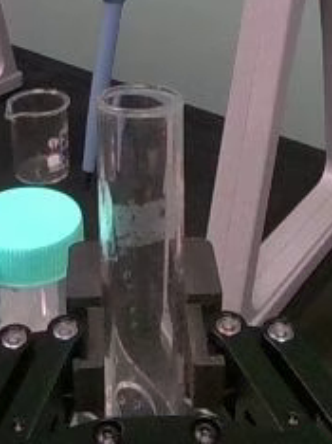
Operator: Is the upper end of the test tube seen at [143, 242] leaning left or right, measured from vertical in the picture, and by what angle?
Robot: 0 deg.
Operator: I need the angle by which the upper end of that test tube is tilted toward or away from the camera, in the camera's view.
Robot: 24 deg toward.
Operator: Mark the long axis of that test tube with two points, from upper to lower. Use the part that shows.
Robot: [143, 86] and [144, 417]
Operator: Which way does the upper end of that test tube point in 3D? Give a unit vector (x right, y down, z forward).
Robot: [0.01, -0.93, -0.37]
